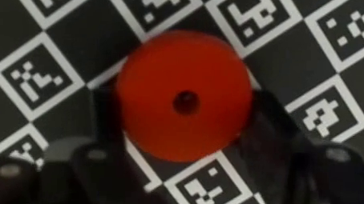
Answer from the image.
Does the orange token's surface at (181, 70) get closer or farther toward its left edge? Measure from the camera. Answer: Closer.
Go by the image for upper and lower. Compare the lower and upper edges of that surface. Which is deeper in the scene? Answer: The lower edge.
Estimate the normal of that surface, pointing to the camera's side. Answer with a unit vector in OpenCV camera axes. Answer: (0.14, 0.37, -0.92)
